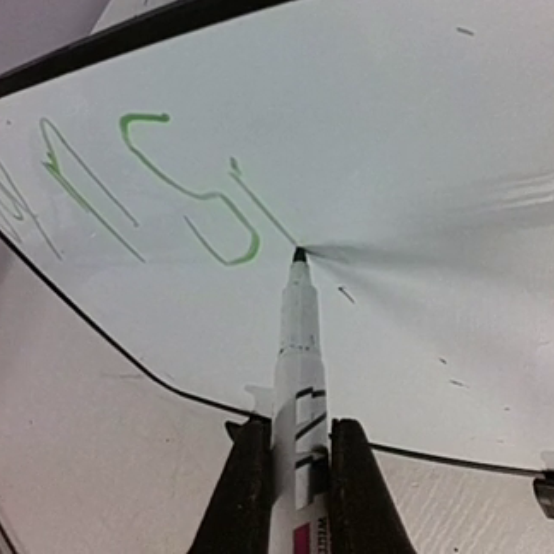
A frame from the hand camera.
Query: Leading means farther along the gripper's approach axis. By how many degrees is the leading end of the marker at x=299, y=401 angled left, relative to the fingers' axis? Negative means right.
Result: 1
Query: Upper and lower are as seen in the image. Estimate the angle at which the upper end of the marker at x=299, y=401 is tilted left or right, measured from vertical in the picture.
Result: 1 degree left
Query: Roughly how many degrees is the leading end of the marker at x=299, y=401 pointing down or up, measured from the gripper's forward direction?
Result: 9 degrees down
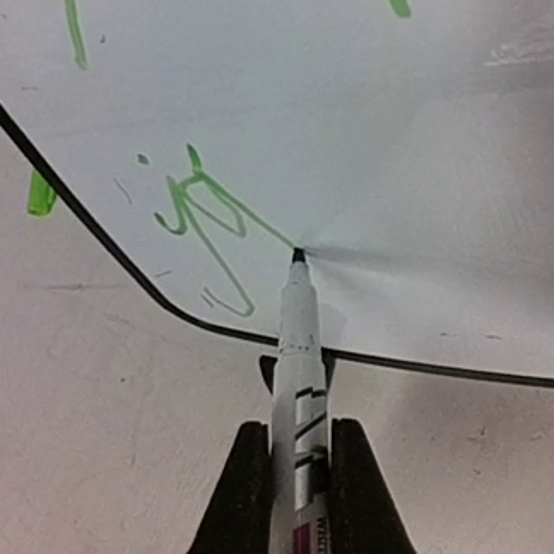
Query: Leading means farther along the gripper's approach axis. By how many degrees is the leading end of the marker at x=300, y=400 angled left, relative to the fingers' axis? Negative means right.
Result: 0
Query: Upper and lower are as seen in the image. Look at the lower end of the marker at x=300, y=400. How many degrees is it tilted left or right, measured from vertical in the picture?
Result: 0 degrees
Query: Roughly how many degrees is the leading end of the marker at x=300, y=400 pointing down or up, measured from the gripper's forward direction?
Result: 2 degrees down
